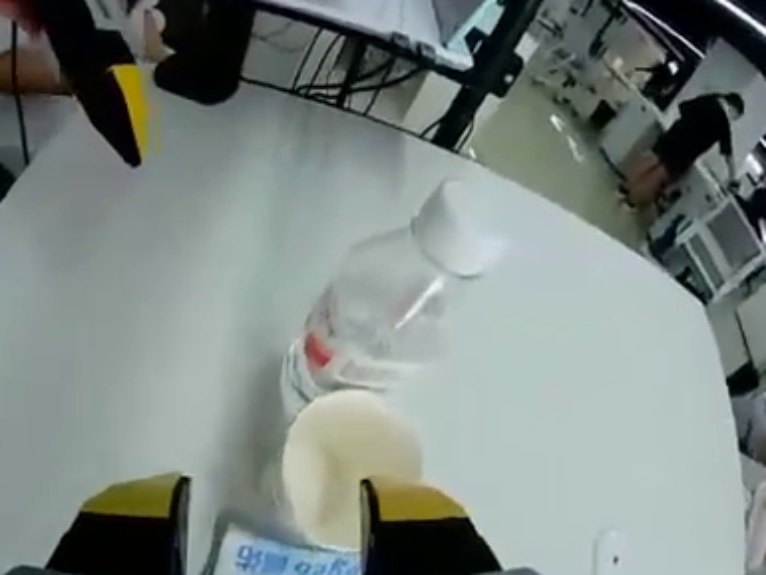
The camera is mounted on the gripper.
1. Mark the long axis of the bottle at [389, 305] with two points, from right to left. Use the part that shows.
[489, 203] and [283, 402]
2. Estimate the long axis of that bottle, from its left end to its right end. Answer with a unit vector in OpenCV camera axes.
x=0.56, y=-0.58, z=-0.59
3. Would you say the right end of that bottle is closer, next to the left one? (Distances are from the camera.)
yes
